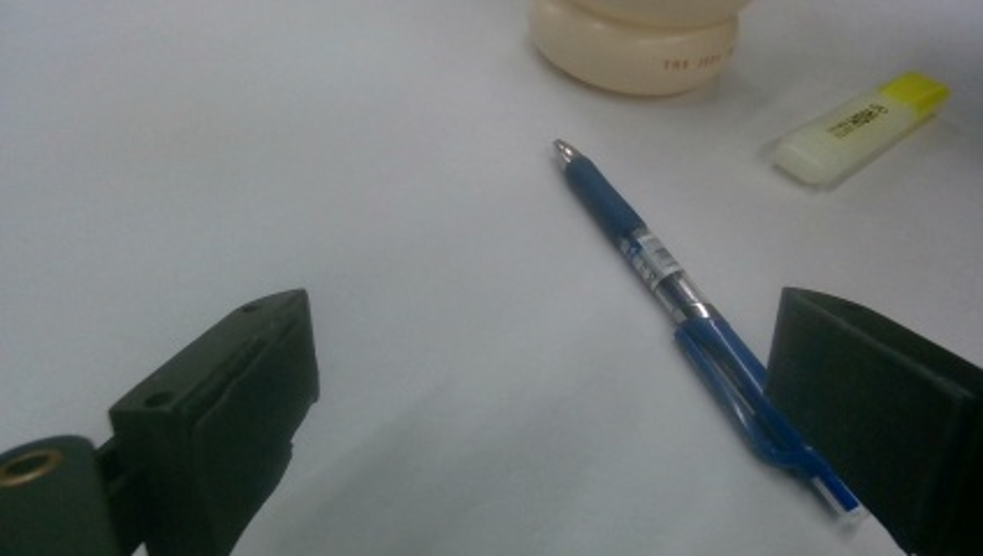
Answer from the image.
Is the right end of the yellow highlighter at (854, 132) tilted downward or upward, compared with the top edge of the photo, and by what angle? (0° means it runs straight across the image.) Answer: 31 degrees up.
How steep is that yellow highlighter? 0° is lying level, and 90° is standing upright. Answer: 1 degree.
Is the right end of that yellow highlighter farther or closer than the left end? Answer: Farther.
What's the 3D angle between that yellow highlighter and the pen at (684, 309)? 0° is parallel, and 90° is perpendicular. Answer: 76 degrees.
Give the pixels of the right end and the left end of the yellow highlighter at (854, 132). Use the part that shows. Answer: (941, 81) and (783, 175)
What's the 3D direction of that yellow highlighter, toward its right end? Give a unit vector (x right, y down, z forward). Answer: (0.81, -0.42, 0.41)
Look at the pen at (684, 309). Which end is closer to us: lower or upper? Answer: Lower.
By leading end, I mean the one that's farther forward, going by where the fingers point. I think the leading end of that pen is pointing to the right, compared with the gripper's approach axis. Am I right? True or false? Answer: False.
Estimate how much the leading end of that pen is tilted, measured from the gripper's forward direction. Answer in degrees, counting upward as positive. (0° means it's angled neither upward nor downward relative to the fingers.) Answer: 37
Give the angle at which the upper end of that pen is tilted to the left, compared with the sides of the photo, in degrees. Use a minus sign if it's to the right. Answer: 36
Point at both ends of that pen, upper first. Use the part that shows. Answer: (559, 138) and (837, 521)
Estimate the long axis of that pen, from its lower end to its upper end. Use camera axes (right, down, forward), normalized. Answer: (-0.37, -0.76, 0.54)
